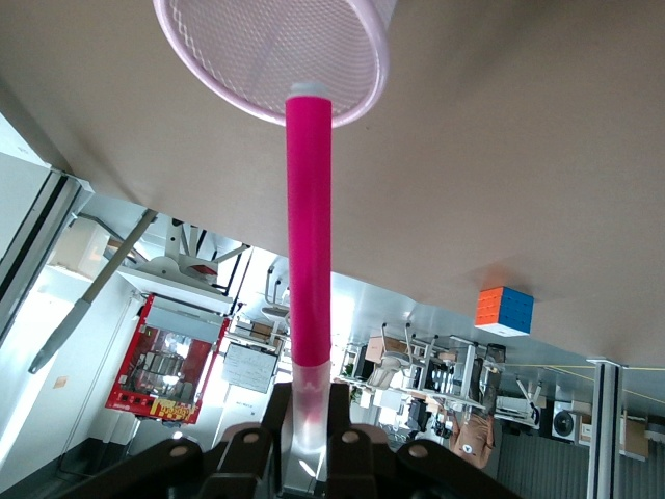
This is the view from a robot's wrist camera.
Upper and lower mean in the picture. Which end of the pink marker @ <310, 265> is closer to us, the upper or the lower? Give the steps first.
Ends: lower <310, 451>; upper <310, 84>
Axis, upper to lower (right, down, forward): [-0.01, 0.99, 0.17]
Result: the upper end
